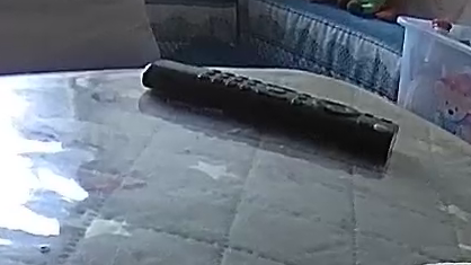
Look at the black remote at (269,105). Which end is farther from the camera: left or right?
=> Left.
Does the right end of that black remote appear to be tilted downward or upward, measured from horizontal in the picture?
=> Down.
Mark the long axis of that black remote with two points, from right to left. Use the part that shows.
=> (393,144) and (143,72)
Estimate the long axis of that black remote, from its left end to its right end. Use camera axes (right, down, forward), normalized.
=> (0.94, 0.26, -0.21)
